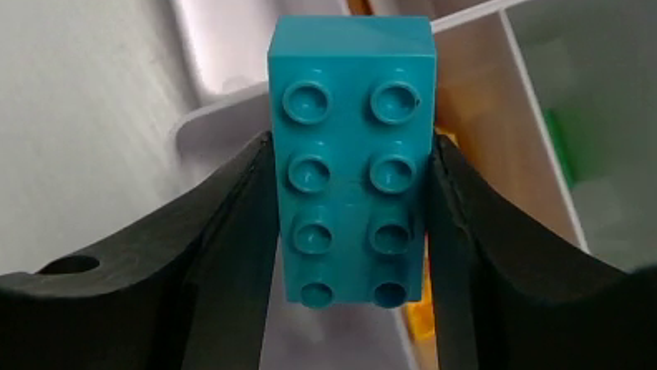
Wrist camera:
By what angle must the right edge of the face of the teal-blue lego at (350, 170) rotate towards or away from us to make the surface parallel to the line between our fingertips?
Turn it 1 deg away from us.
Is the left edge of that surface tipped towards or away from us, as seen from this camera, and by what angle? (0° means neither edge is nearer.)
4 deg away.
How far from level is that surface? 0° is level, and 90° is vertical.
37 deg.
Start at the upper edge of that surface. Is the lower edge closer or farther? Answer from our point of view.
Farther.
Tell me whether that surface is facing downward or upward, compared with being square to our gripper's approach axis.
Up.
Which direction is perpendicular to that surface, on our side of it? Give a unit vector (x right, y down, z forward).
x=-0.09, y=0.51, z=-0.86
